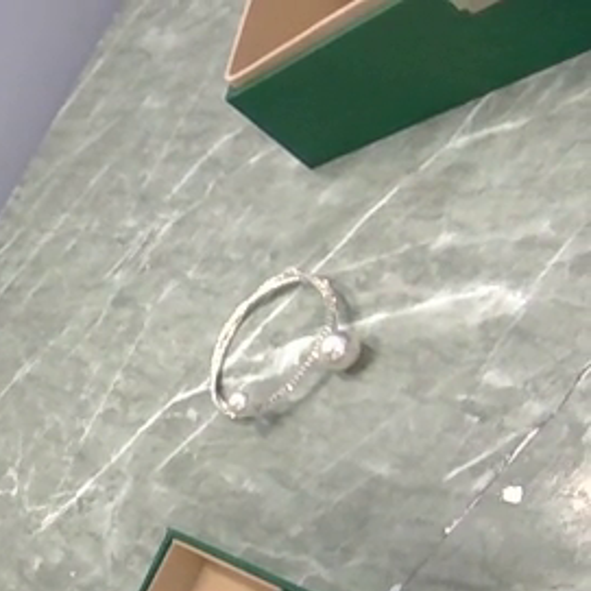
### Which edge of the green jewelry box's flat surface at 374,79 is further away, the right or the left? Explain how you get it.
Normal (right, down, forward): (-0.19, 0.85, -0.49)
Result: The left edge

